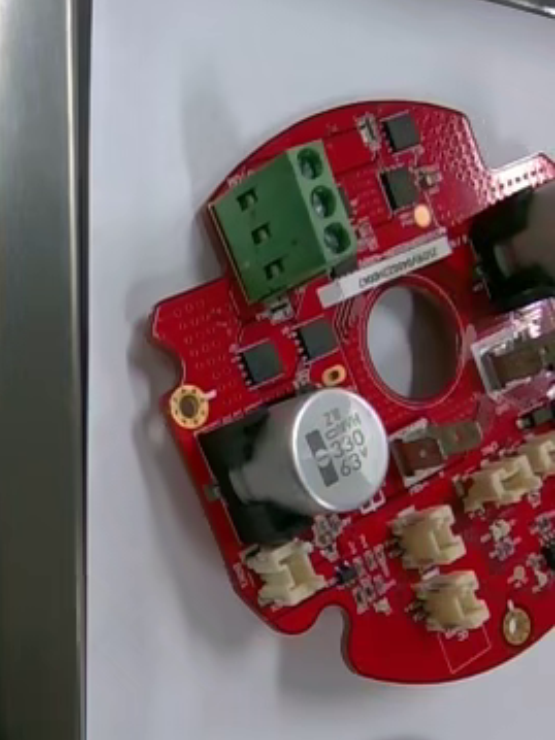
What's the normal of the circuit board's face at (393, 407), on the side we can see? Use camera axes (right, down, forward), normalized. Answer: [0.61, -0.09, -0.78]
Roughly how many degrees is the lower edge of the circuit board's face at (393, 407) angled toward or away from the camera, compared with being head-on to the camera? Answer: 3° toward the camera
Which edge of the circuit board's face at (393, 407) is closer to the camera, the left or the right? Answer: The left edge
